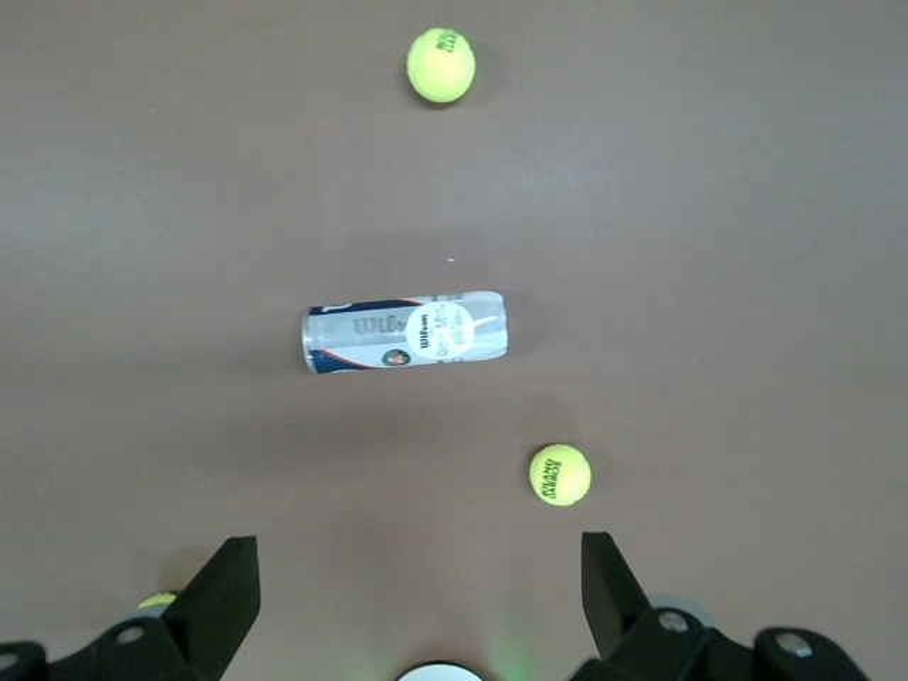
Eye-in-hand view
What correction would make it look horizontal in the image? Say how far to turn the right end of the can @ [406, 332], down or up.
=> turn it down by 5 deg
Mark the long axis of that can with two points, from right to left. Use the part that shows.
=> [506, 324] and [302, 340]
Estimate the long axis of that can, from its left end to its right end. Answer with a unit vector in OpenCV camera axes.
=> [1.00, -0.08, 0.03]
